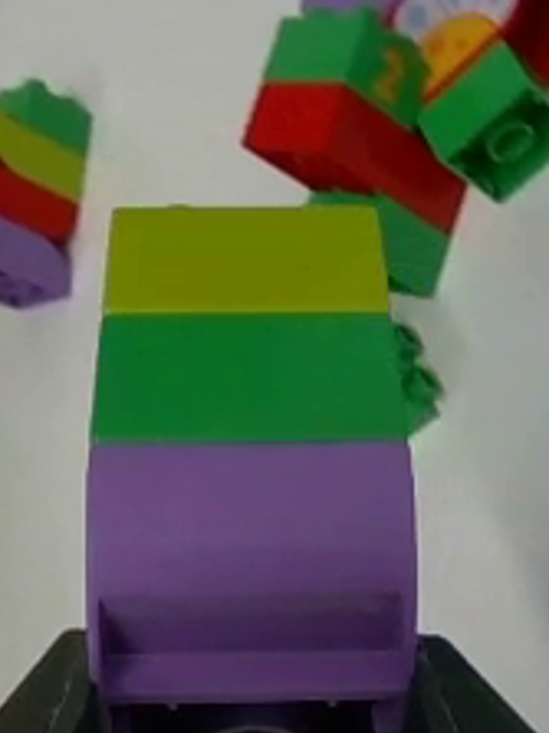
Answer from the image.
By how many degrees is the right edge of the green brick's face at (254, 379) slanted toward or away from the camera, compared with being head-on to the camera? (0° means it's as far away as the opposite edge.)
0 degrees
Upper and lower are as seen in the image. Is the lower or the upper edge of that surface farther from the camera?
the upper edge
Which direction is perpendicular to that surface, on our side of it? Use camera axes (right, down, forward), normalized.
[0.01, -0.68, -0.74]
